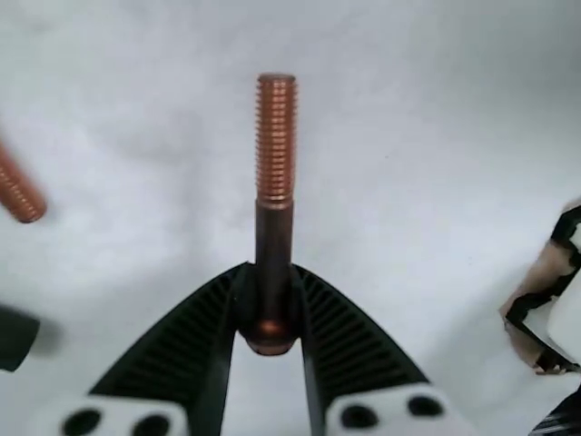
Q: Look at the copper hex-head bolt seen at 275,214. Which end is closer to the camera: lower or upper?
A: The upper end
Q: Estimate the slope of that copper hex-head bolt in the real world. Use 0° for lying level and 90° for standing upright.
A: 2 degrees
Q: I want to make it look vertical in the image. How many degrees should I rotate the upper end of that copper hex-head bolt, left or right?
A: Turn it left by 2 degrees
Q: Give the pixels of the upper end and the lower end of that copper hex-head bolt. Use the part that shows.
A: 280,74 and 270,354
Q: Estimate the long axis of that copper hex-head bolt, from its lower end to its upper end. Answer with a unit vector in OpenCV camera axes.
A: (0.05, -0.90, -0.43)
